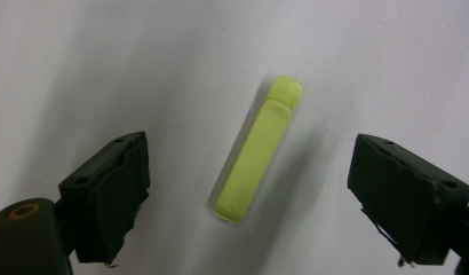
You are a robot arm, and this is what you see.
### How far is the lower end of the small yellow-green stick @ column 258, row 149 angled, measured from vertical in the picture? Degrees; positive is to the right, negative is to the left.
-26

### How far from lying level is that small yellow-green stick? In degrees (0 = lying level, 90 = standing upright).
1 degree

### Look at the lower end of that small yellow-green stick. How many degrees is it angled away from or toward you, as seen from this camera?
4 degrees away from me

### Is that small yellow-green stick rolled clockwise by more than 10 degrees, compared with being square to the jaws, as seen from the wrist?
yes

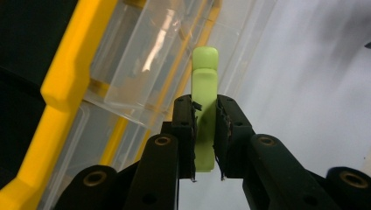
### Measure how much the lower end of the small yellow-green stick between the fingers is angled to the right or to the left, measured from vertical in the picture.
0 degrees

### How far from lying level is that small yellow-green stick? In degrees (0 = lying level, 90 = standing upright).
20 degrees

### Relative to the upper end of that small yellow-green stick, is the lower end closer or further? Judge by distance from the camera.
further

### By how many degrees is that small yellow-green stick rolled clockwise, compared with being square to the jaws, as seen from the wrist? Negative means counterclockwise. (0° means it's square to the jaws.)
-1

